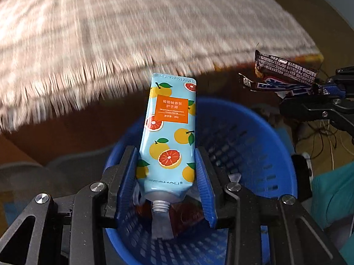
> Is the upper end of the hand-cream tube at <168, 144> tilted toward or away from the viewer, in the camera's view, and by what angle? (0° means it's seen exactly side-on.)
Away by 26 degrees.
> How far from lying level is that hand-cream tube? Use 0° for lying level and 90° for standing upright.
5 degrees.
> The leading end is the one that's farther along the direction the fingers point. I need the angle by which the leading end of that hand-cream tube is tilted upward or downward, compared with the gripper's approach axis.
Up by 40 degrees.
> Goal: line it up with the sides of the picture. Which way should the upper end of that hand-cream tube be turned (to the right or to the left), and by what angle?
Turn it left by 5 degrees.
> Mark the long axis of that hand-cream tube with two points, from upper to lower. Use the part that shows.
<174, 74> and <161, 214>
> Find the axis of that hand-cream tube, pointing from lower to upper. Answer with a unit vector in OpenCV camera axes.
[0.06, -0.89, 0.45]
